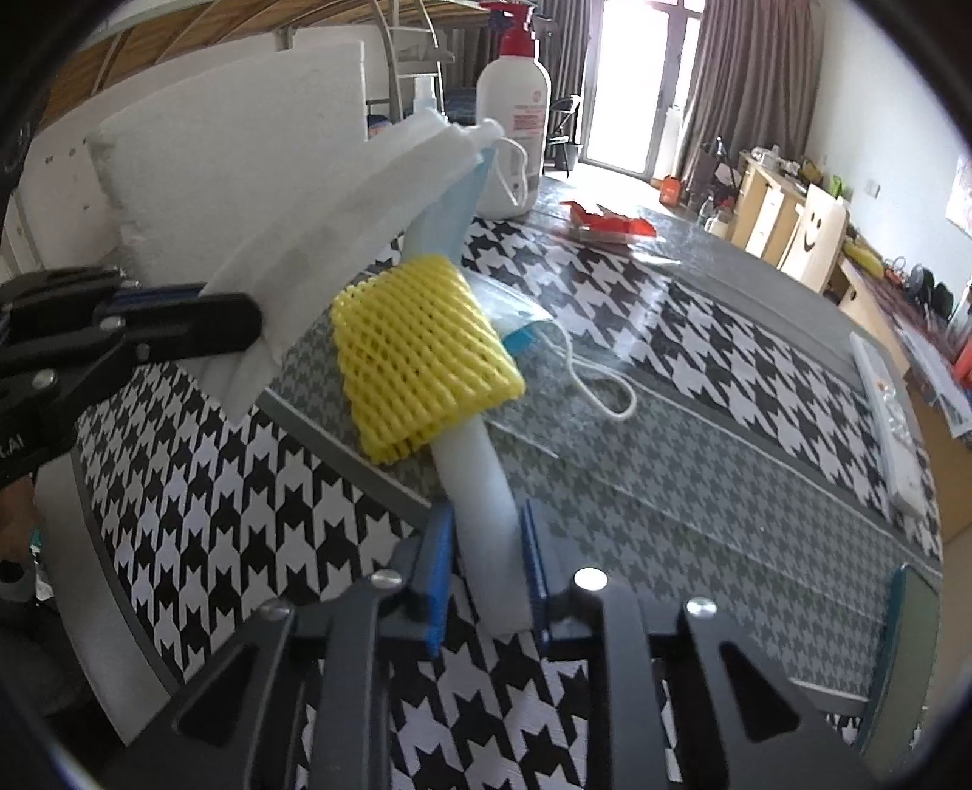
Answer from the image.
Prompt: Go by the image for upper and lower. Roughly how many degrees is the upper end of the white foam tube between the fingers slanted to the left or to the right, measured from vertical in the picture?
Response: 14° left.

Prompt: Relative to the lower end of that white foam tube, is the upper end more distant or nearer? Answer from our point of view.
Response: More distant.

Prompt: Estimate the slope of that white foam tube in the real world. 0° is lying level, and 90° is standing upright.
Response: 3°.

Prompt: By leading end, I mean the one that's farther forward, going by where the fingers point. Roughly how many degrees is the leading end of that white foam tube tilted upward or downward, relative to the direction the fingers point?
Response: 42° up.

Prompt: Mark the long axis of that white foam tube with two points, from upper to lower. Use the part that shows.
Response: (x=458, y=419) and (x=512, y=633)

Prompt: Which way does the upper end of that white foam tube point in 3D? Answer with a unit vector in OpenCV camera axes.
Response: (-0.23, -0.78, 0.58)

